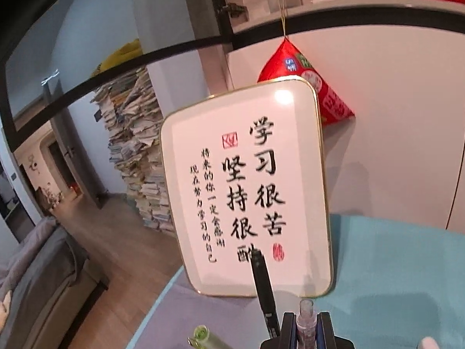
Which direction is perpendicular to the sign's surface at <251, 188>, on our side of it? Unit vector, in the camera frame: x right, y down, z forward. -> x=-0.44, y=0.07, z=-0.90
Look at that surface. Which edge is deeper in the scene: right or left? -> the left edge
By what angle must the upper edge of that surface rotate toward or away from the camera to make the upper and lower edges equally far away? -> turn it 7 degrees away from the camera
